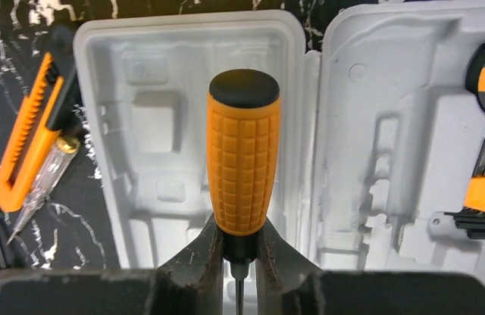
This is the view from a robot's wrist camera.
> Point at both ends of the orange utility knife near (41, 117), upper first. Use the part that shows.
(77, 24) and (4, 211)
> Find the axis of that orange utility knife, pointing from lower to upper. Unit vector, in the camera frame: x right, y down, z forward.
(0.60, -0.70, -0.39)
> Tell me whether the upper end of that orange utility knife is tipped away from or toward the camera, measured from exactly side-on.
toward
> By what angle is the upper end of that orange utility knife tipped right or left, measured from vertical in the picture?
21° right
